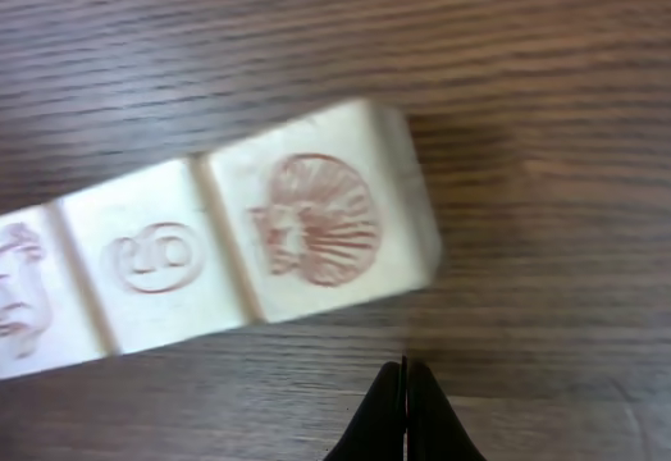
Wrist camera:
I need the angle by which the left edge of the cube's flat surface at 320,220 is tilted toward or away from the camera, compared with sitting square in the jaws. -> away by 8 deg
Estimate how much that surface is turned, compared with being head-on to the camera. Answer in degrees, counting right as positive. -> -20
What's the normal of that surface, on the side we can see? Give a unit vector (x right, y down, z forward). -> [-0.31, 0.19, -0.93]
